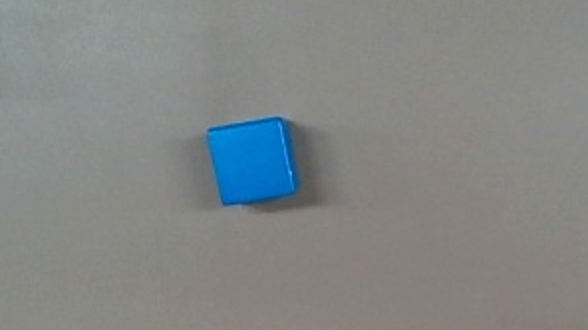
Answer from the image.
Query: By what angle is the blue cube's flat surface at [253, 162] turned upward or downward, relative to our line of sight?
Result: 5 degrees down
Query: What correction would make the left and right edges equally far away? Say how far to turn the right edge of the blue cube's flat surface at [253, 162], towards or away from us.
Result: turn it 8 degrees away from us
